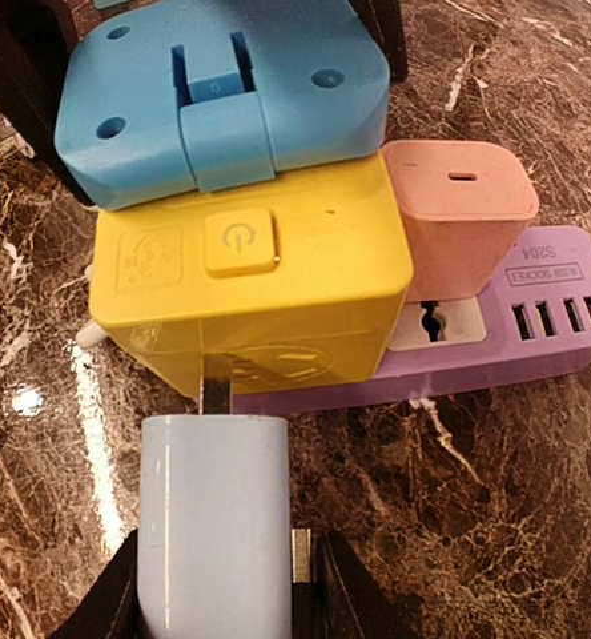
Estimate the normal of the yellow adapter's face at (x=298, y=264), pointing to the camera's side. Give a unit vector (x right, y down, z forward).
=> (-0.05, -0.30, -0.95)
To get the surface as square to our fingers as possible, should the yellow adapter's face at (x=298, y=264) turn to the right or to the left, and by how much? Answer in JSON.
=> {"turn": "right", "degrees": 13}
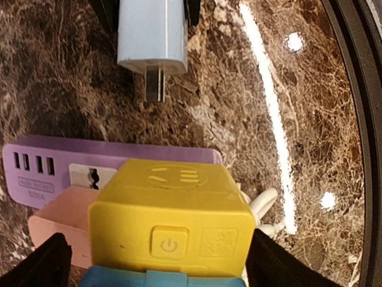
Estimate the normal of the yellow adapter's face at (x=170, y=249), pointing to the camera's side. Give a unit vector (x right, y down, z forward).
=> (0.05, 0.14, -0.99)
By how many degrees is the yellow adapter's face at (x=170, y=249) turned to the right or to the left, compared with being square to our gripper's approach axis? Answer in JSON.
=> {"direction": "left", "degrees": 6}
